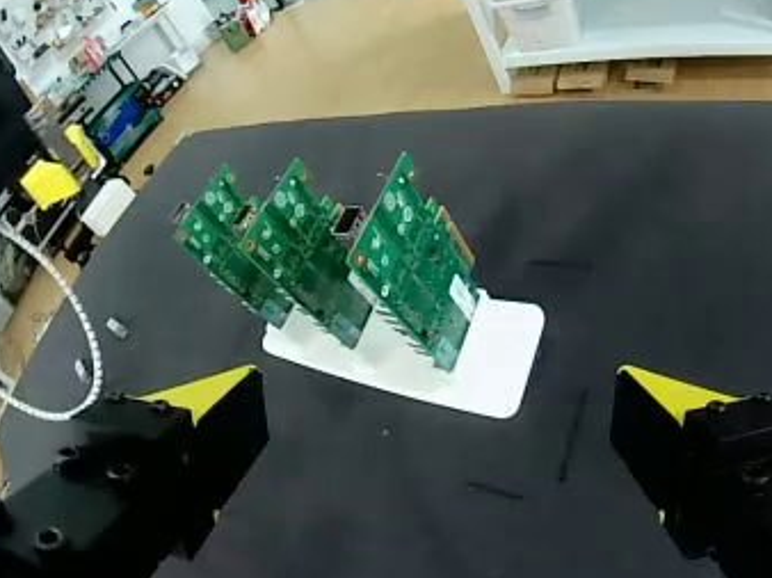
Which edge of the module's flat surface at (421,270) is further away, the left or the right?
Right.

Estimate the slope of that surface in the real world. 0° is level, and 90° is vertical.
89 deg.

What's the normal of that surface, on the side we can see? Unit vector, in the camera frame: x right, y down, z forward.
[0.79, 0.14, -0.59]

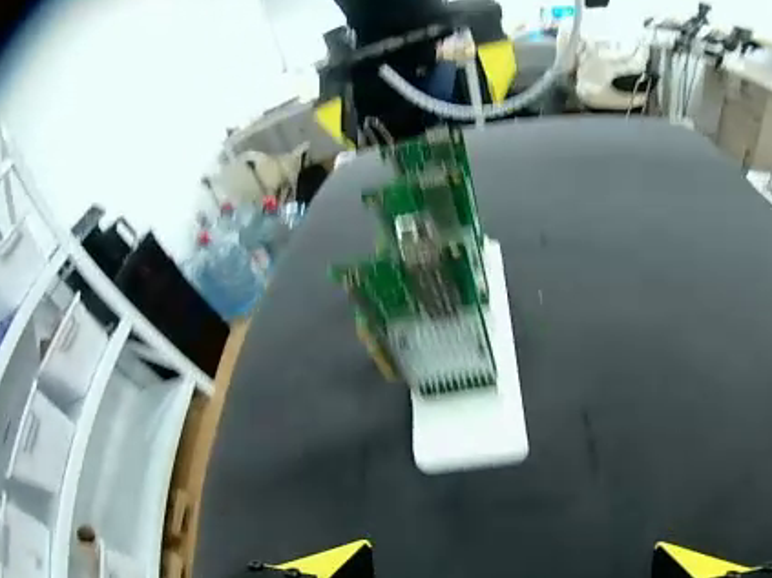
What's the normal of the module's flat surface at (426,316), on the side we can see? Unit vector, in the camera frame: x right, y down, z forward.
[-0.08, 0.64, -0.76]

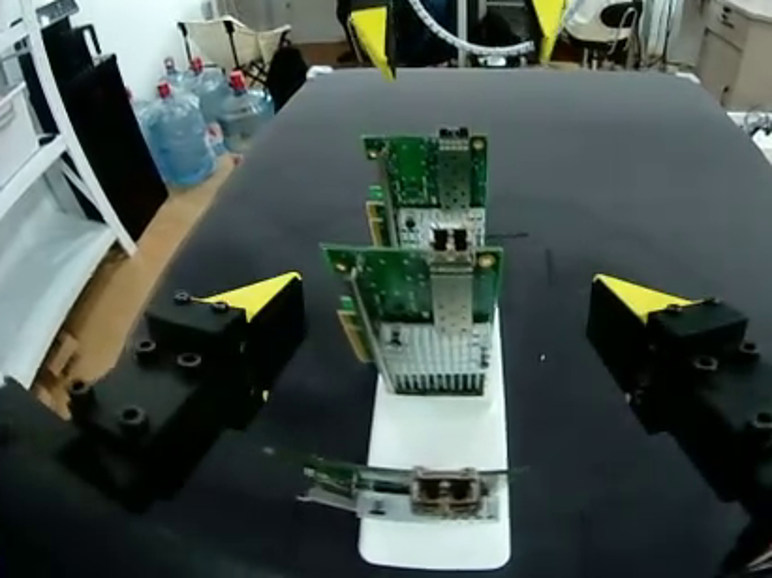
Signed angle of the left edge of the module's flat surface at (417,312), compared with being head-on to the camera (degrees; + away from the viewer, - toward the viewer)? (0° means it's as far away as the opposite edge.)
9

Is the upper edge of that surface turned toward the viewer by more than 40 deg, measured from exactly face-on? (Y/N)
Y

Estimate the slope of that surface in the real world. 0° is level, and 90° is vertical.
87 deg.

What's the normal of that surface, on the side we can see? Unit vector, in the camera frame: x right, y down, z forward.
[-0.15, 0.78, -0.61]

